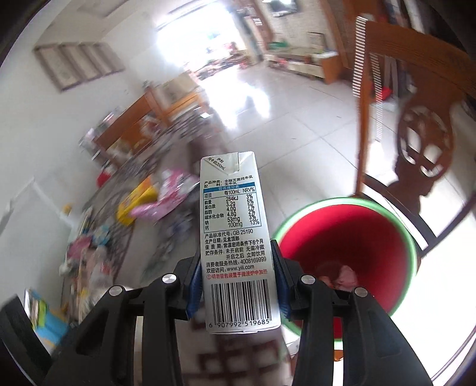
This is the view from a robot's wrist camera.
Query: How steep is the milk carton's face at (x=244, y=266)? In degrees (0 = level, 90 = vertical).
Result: 26 degrees.
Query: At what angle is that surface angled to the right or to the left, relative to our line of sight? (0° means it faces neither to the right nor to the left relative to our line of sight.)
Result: To the left by 2 degrees.
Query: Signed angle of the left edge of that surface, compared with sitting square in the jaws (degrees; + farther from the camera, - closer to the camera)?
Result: 4
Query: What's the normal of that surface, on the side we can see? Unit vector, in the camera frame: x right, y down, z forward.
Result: x=-0.06, y=-0.45, z=-0.89
